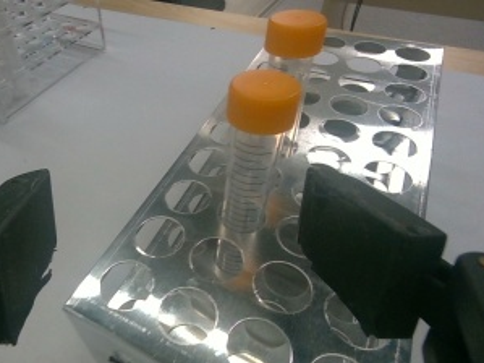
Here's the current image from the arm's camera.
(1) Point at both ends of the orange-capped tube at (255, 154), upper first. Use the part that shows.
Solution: (270, 71) and (241, 233)
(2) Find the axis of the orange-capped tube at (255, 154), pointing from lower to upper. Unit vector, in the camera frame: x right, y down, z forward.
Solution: [0.11, -0.72, -0.69]
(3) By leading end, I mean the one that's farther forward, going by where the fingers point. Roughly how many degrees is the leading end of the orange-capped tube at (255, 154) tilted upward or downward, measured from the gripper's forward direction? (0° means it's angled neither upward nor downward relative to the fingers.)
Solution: 62 deg downward
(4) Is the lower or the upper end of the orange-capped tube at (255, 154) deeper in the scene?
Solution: The lower end
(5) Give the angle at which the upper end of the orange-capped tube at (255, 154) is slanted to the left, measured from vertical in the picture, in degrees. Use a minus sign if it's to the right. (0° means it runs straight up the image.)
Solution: -10
